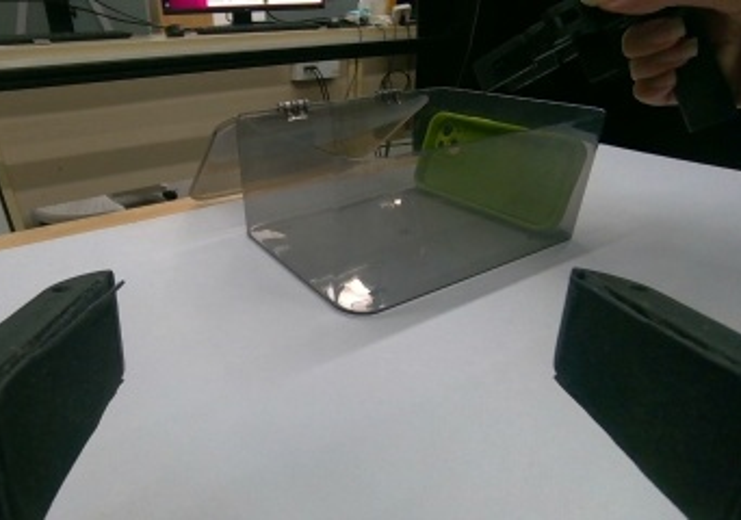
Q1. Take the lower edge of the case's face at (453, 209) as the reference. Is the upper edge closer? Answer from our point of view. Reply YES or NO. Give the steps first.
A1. Normal (right, down, forward): x=0.60, y=0.39, z=-0.70
Result: YES

